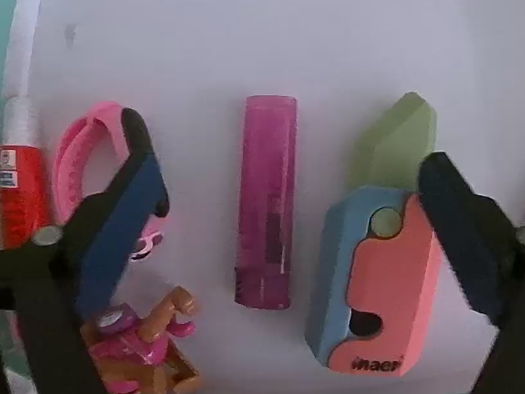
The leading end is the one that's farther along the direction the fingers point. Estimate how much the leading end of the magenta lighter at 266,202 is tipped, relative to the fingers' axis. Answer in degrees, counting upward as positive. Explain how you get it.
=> Ends: upper 269,95; lower 265,309
Axis, lower to upper (right, down, forward): [0.03, -1.00, -0.06]
Fingers: [0.05, -0.59, 0.80]
Result: 57
